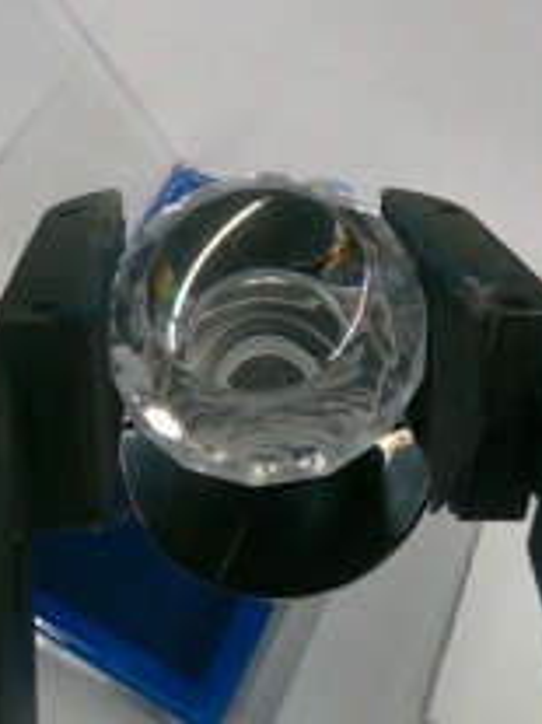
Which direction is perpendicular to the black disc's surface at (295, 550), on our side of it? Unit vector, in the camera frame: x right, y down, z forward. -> (0.02, -0.31, -0.95)
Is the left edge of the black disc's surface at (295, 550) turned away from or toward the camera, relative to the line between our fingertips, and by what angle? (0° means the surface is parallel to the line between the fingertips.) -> 3° away from the camera.
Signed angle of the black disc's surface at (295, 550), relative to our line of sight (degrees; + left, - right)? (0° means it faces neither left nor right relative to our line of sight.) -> -3
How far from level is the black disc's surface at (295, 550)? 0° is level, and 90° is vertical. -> 9°.
